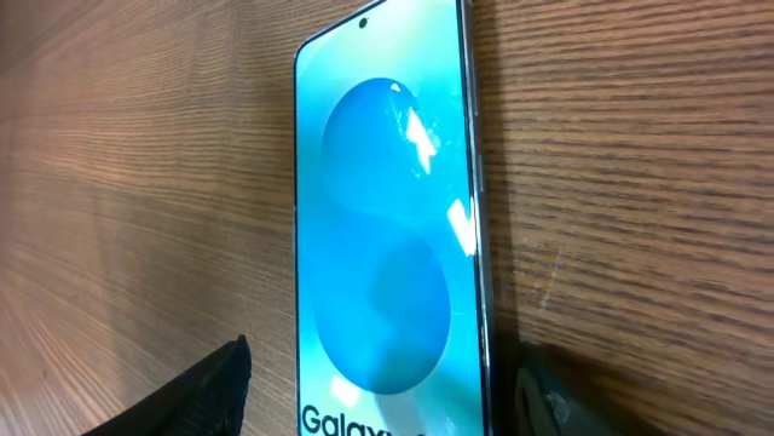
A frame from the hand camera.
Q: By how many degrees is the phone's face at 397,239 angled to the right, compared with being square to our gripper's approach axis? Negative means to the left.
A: -39
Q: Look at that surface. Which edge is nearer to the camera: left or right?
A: right
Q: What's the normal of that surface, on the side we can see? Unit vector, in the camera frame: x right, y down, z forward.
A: x=-0.58, y=-0.07, z=-0.81
